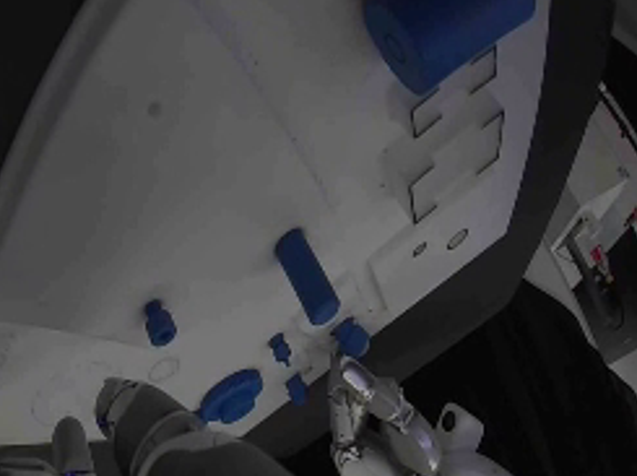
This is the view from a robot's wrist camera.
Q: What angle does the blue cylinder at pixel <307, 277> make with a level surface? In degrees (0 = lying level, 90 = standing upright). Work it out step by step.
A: Ends: lower <327, 320>; upper <285, 235>
Axis, upper to lower (right, down, forward): x=0.50, y=0.74, z=-0.46
Up: x=0.54, y=0.66, z=-0.51
Result: 84°
